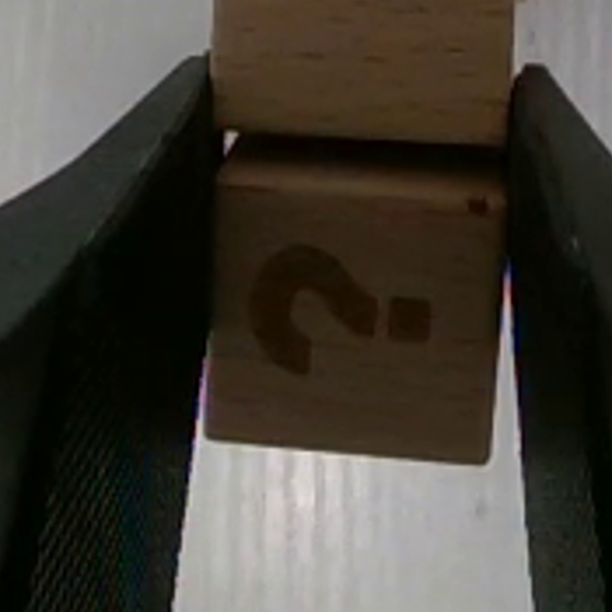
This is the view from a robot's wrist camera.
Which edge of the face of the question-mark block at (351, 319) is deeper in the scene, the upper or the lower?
Lower.
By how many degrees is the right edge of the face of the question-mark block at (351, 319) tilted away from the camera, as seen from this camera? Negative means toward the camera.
-8
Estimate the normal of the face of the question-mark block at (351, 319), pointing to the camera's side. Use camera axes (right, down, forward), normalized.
[-0.16, 0.37, -0.92]
